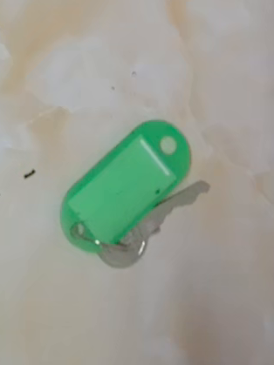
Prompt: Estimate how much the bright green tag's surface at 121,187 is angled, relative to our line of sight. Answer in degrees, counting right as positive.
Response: 11

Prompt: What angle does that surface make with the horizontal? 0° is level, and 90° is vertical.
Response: 4°

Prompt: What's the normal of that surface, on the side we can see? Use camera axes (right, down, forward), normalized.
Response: [0.22, -0.06, -0.97]

